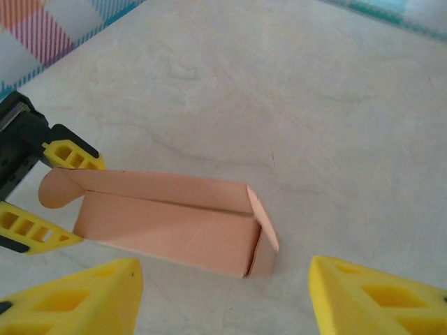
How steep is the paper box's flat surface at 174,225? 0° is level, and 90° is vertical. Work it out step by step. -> Normal (right, down, forward): (-0.28, -0.28, -0.92)
Up: (-0.26, -0.49, -0.83)
Result: 13 deg
